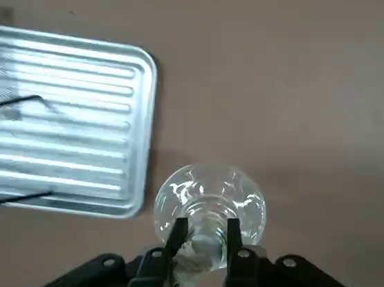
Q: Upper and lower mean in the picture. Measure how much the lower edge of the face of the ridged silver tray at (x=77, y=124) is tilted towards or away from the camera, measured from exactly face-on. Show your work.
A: Normal (right, down, forward): [-0.09, 0.11, -0.99]
Result: Away from the camera by 3 deg.
